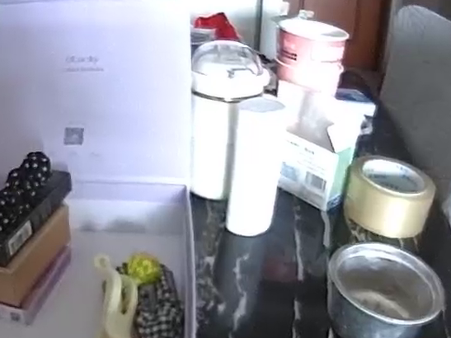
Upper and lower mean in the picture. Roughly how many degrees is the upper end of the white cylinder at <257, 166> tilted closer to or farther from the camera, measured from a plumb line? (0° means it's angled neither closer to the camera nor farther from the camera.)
Farther by 1°
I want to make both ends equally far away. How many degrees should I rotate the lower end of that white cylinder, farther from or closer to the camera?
Turn it closer to the camera by 26°
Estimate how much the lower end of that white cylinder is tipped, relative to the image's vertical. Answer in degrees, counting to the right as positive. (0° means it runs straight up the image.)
-8
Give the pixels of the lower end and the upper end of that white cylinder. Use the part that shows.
<246, 236> and <265, 96>
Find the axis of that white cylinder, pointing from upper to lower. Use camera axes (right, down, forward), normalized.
[-0.10, 0.89, 0.45]
